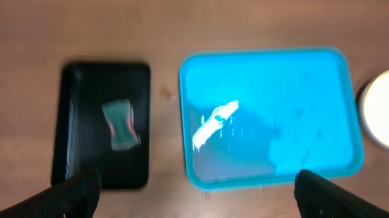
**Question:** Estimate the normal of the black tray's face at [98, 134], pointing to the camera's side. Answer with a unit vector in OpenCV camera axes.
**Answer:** (0.06, -0.14, -0.99)

